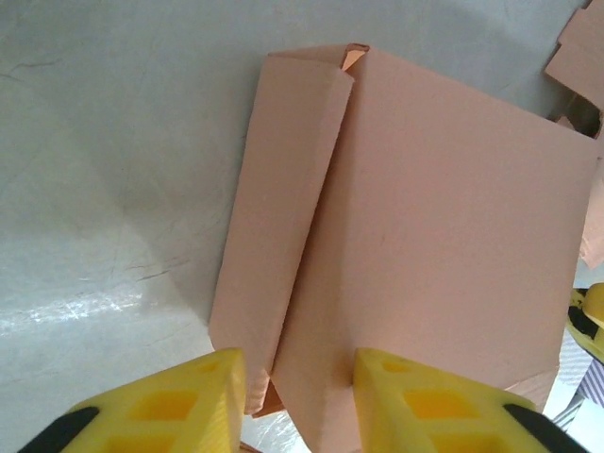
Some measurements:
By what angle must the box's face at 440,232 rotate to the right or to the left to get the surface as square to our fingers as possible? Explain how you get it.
Normal (right, down, forward): [0.56, 0.19, -0.81]
Fingers: [-0.02, -0.44, 0.90]
Result: turn it 33 deg to the left
